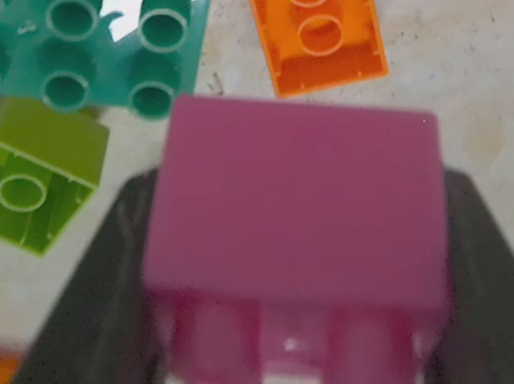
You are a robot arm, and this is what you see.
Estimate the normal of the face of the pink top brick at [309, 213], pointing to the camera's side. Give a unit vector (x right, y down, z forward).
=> x=0.02, y=-0.33, z=-0.94
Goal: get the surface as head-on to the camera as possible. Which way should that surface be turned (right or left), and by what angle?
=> turn it left by 4 degrees
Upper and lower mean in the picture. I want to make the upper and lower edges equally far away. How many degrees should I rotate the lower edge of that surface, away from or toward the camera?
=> turn it away from the camera by 18 degrees
